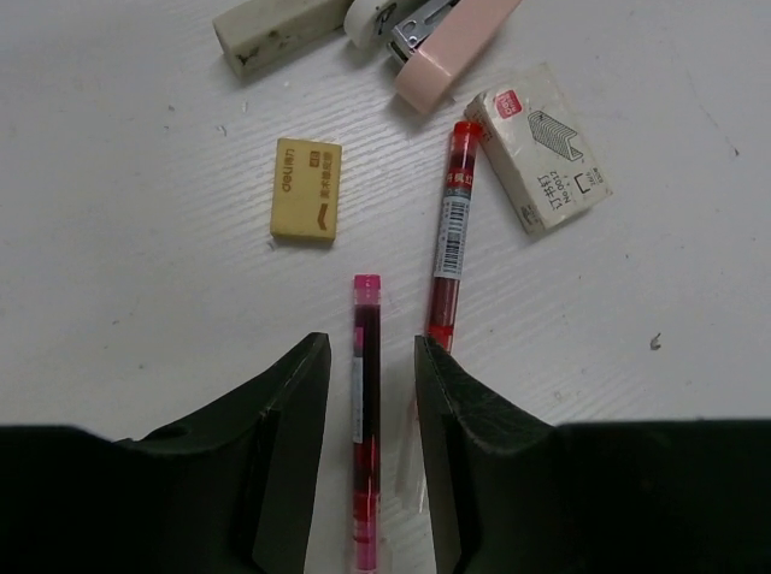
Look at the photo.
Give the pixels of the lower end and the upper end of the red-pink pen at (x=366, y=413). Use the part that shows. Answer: (x=365, y=573) and (x=367, y=274)
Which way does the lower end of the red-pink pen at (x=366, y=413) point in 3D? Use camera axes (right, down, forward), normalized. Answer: x=-0.01, y=1.00, z=-0.05
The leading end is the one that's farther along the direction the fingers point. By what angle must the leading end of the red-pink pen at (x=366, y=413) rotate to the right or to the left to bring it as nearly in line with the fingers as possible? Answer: turn it left by 1°
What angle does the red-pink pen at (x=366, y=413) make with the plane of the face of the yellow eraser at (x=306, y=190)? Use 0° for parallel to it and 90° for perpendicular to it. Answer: 1°
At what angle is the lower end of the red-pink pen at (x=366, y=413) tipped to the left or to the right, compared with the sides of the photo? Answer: 0°
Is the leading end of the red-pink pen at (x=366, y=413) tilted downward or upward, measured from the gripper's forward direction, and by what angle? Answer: up by 37°
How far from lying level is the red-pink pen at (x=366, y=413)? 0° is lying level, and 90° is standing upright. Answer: 0°
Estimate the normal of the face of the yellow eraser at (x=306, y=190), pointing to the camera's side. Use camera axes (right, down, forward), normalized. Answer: x=0.11, y=-0.03, z=-0.99
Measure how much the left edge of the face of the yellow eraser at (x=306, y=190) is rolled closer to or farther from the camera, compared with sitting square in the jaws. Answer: closer by 7°
